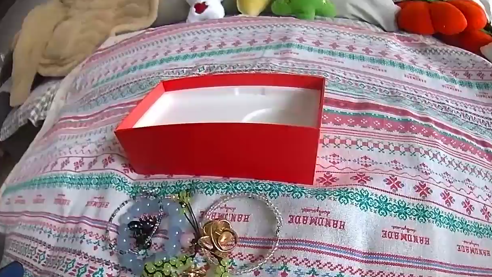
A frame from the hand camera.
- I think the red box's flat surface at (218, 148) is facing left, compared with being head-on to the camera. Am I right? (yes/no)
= Yes.
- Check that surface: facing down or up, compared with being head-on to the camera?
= Down.
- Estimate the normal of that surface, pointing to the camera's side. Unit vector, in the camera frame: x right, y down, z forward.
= (-0.26, 0.60, -0.76)
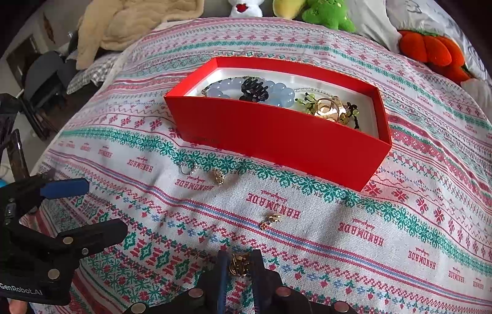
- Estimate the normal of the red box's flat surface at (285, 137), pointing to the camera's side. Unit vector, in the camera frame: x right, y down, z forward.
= (-0.40, 0.70, -0.59)
